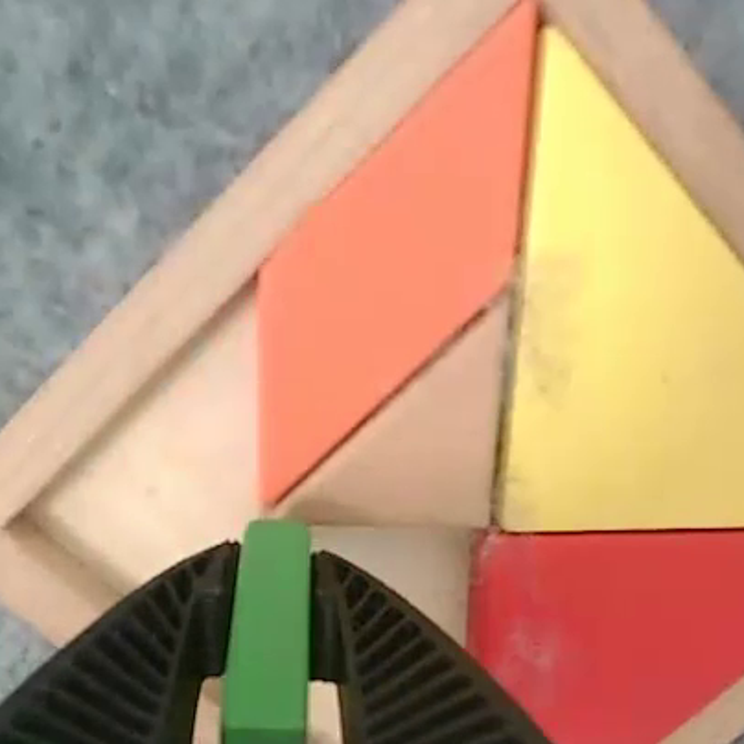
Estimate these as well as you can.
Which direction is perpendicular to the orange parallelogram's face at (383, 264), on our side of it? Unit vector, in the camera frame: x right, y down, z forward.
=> [0.07, 0.21, -0.98]
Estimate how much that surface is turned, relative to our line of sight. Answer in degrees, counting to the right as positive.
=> 5
